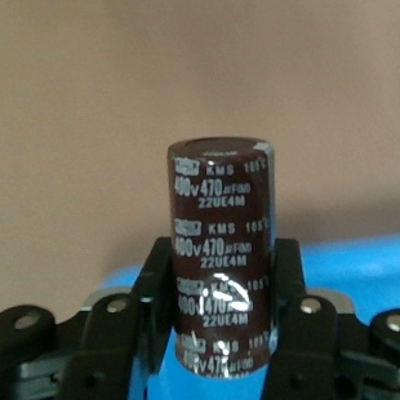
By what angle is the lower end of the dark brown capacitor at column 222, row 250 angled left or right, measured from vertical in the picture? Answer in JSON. {"direction": "none", "degrees": 0}
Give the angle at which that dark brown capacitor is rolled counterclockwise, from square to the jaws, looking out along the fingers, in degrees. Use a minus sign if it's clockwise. -1
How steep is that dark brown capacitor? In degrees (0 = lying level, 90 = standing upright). 0°
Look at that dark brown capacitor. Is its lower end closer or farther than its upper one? farther
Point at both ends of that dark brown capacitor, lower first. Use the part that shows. column 222, row 378 and column 222, row 137
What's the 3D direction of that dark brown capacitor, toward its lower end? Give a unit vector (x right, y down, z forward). (0.01, 0.97, 0.23)
